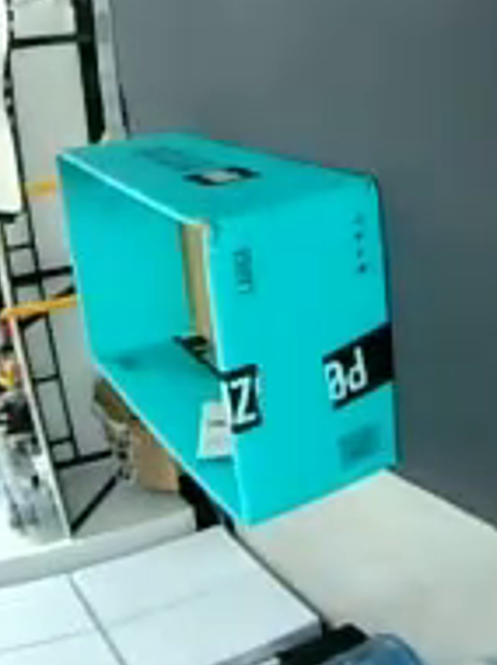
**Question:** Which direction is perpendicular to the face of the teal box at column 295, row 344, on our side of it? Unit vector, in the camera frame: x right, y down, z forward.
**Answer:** [0.50, 0.31, -0.81]

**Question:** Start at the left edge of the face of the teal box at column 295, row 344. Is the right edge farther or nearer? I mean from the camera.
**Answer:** farther

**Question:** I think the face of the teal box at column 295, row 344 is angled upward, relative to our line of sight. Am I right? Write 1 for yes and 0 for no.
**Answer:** 0

